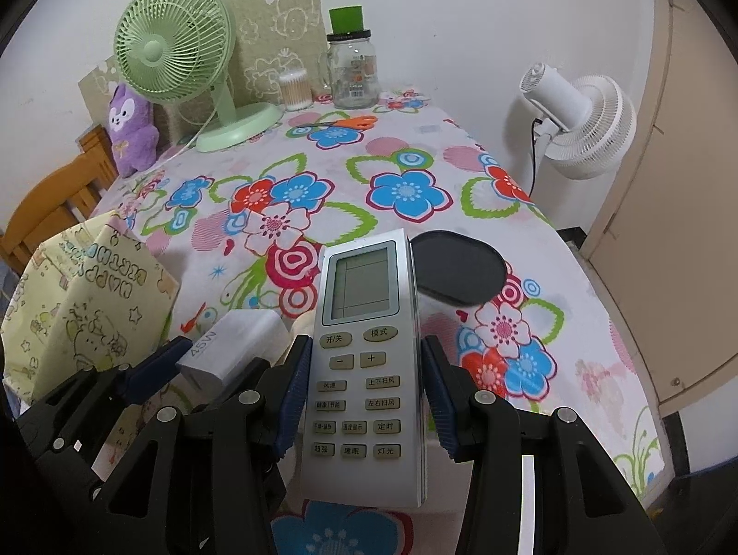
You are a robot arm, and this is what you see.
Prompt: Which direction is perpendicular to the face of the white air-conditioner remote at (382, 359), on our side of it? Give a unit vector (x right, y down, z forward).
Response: [-0.35, -0.56, -0.75]

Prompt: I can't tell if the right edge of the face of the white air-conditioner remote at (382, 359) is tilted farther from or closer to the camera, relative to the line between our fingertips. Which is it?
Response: closer to the camera

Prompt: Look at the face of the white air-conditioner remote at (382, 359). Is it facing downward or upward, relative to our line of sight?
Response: upward

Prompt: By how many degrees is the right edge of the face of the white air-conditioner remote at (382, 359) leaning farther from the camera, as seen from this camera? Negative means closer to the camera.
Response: -19

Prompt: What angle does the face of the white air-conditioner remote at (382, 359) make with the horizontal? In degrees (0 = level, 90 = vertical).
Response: 16°

